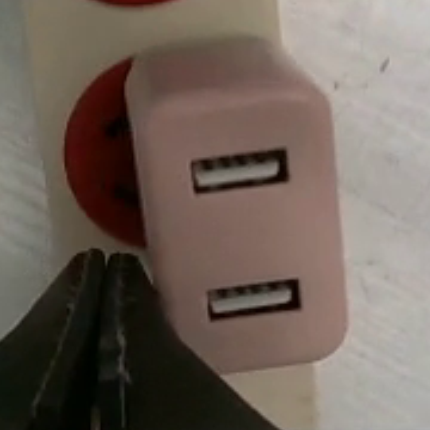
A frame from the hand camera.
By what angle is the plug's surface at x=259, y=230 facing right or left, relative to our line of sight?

6° right

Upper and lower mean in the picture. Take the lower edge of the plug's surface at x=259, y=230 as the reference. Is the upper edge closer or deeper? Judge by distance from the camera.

closer

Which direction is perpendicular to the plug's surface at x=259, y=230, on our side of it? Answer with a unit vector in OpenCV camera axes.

[0.05, 0.28, -0.96]

